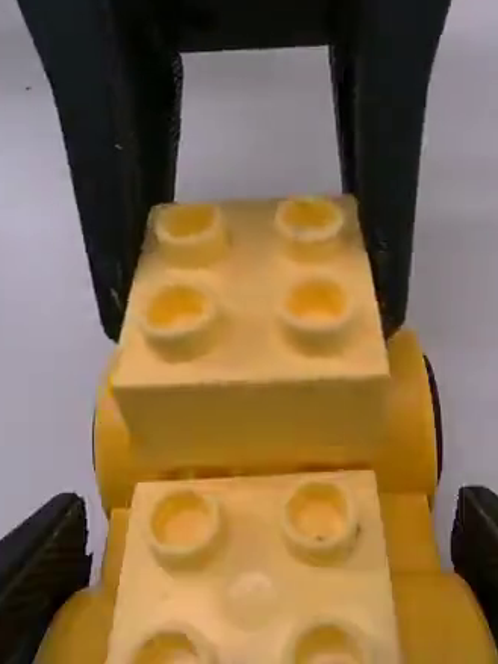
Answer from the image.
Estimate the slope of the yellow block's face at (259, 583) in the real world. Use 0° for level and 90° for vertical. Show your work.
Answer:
Normal (right, down, forward): [-0.09, -0.66, -0.74]
Up: [-0.13, -0.68, -0.72]
Result: 3°.
